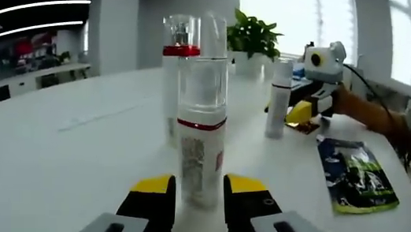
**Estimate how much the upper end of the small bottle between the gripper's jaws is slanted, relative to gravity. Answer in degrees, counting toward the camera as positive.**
-3

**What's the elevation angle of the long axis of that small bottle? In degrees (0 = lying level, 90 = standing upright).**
87°

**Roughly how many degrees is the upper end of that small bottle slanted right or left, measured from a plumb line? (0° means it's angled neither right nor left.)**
1° left

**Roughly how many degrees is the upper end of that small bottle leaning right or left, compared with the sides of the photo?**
1° right

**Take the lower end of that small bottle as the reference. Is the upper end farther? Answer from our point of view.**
No

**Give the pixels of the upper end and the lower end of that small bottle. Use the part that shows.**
(203,57) and (200,208)

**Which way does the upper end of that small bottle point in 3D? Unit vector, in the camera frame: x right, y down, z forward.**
(0.02, -0.94, -0.34)

